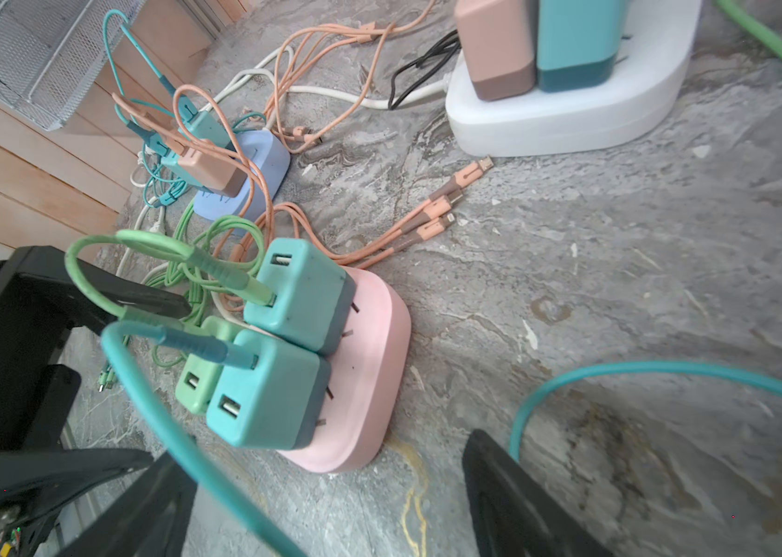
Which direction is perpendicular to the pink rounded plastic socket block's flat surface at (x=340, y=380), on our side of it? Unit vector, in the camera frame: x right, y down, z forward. x=-0.39, y=-0.38, z=-0.83
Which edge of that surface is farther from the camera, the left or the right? left
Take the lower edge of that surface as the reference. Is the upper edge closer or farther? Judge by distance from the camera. farther
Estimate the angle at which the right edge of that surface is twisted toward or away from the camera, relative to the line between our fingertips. toward by 34°
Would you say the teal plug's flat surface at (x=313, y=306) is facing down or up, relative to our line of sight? down
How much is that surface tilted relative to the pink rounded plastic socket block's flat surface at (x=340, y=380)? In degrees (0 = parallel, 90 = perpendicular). 88°
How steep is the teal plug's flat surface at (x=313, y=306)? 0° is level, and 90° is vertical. 89°
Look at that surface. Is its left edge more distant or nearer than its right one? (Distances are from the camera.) nearer
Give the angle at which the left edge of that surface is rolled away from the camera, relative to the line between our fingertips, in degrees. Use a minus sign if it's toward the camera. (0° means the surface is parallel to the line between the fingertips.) -46
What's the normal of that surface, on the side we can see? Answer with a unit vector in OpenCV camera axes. x=0.85, y=0.13, z=-0.50
